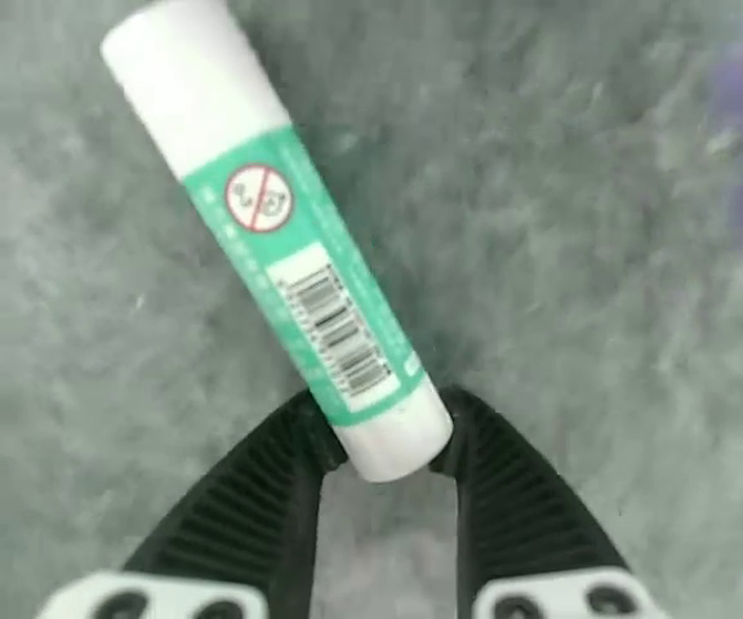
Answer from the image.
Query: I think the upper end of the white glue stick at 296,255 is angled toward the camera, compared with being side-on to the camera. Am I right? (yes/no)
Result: Yes
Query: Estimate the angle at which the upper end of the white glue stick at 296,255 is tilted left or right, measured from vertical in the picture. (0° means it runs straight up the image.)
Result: Left by 30°
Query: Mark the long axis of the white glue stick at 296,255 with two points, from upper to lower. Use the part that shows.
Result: 149,5 and 420,467
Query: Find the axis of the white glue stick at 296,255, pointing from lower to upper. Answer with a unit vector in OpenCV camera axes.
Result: (-0.45, -0.83, -0.33)
